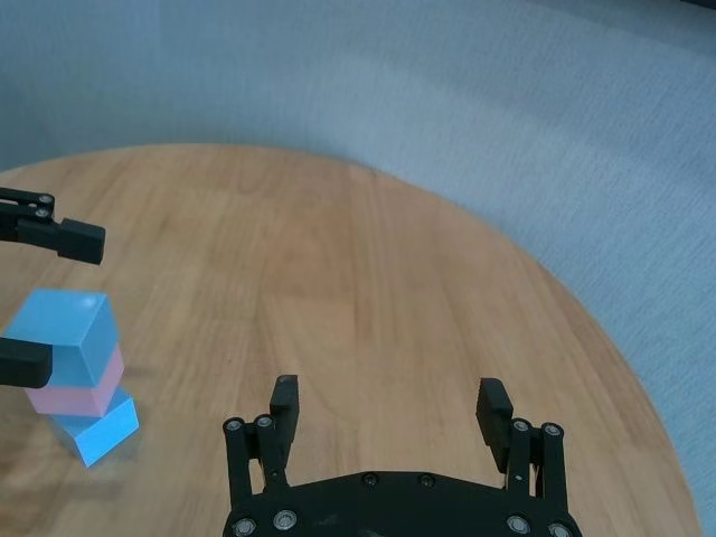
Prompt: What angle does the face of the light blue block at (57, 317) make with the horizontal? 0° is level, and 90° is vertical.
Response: 2°

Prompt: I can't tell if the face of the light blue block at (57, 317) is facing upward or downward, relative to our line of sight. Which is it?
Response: upward

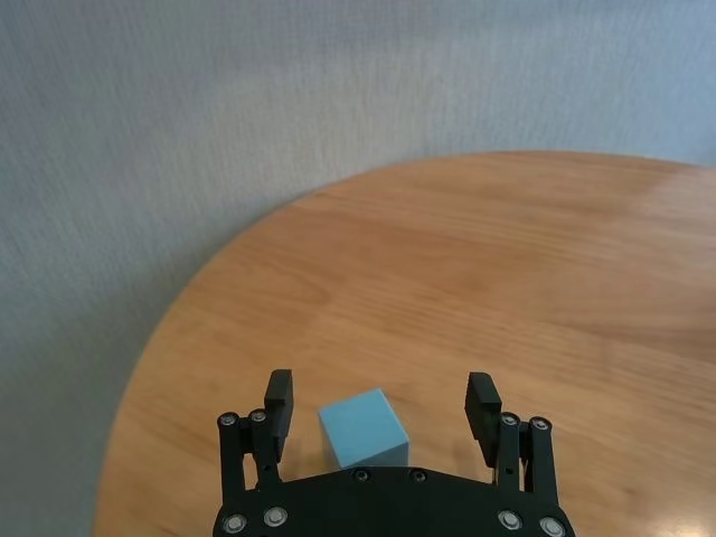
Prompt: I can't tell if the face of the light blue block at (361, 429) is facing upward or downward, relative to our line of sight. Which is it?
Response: upward

